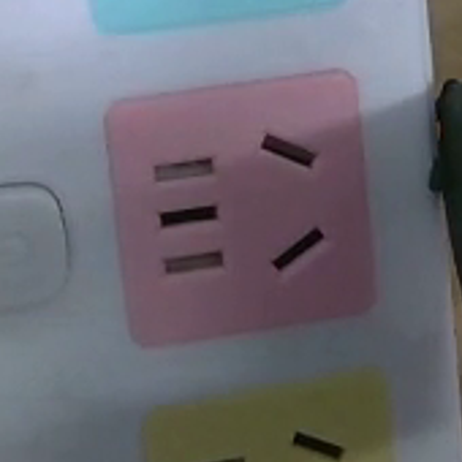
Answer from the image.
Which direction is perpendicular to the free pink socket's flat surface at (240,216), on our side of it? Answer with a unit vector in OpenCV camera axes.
(0.18, 0.28, -0.94)
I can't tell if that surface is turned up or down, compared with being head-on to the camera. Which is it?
Down.
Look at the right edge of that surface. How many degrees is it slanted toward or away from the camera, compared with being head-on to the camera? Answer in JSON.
{"direction": "away", "degrees": 12}
